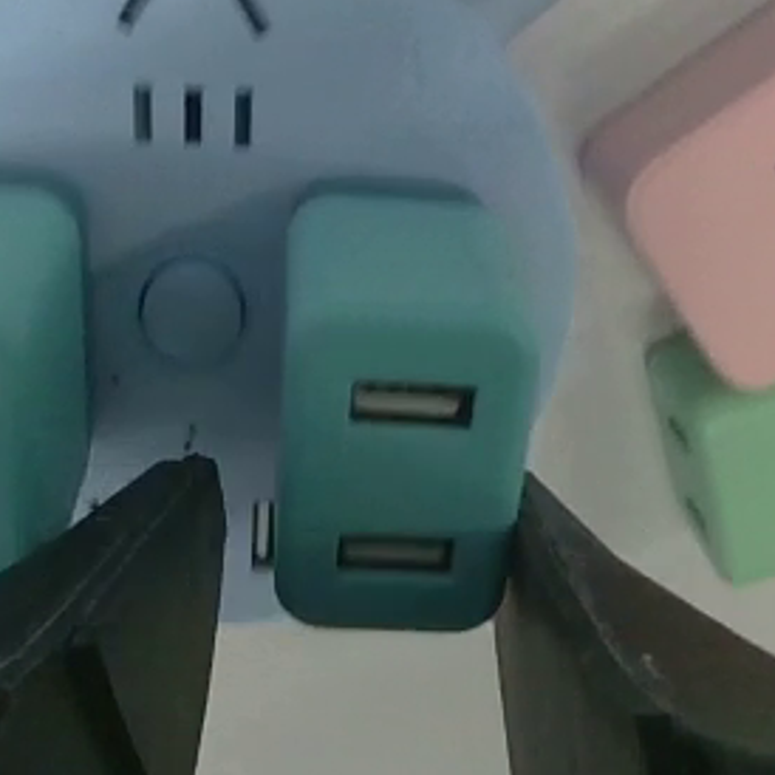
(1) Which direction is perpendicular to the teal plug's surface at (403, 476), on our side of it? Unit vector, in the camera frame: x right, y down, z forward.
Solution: [0.06, 0.44, -0.90]
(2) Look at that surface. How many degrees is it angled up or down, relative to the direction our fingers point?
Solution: 26 deg up.
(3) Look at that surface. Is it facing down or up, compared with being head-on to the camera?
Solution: Down.
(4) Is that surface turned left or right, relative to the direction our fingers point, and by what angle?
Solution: 4 deg right.
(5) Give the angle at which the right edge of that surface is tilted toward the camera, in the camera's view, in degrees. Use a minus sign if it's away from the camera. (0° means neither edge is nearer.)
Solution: -5
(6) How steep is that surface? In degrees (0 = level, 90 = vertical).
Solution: 4 deg.
